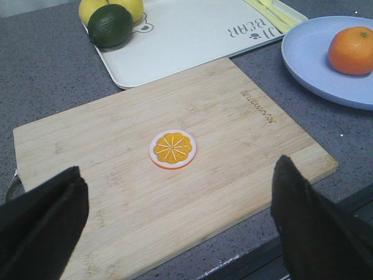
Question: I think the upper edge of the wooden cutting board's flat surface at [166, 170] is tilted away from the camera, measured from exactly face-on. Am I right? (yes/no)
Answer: yes

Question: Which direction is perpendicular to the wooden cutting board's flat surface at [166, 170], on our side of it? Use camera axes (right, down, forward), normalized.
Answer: (-0.04, -0.62, -0.78)

